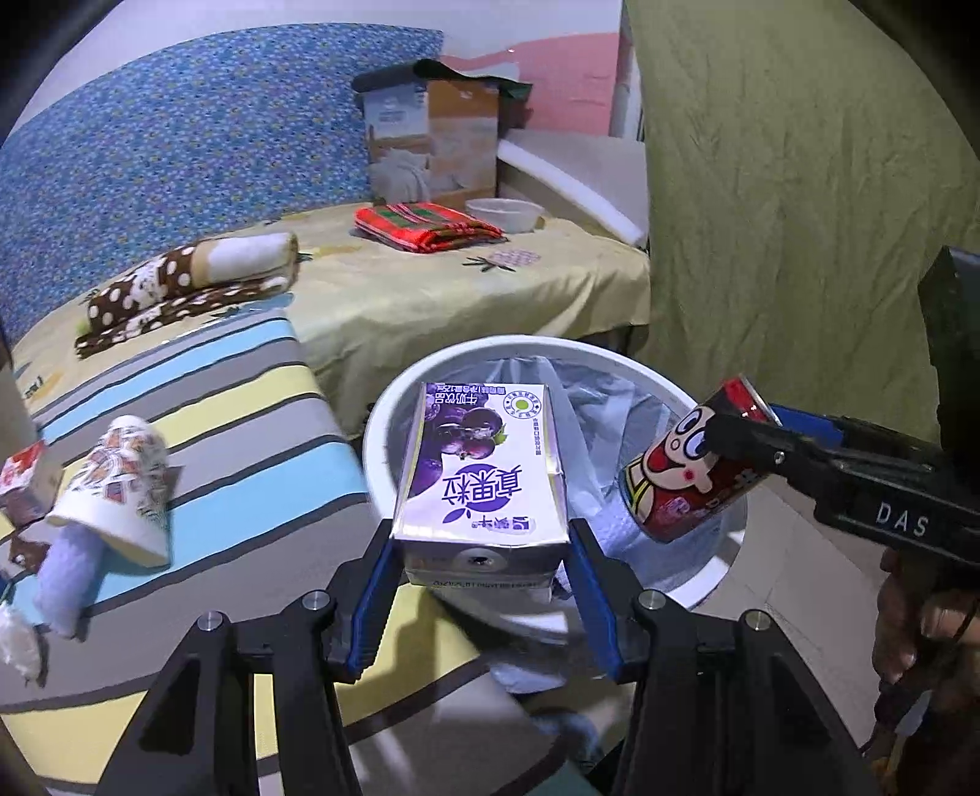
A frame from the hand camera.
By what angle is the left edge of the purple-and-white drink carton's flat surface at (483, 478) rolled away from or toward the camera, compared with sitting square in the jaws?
2° toward.
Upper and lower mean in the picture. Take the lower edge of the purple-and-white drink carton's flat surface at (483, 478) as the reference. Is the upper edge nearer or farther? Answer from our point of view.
Farther.
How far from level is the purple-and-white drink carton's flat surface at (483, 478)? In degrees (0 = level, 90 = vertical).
5°.
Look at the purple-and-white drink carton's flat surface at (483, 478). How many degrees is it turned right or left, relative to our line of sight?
3° right.
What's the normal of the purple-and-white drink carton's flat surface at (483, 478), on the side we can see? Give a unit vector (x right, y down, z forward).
[0.06, -0.75, -0.66]
